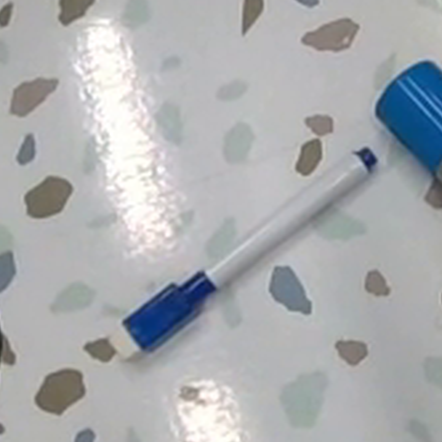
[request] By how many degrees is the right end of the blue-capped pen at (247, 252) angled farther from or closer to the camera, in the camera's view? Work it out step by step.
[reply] Ends: right (374, 154); left (117, 351)
Axis, left to right (right, down, forward): (0.79, -0.61, 0.00)
Result: 0°
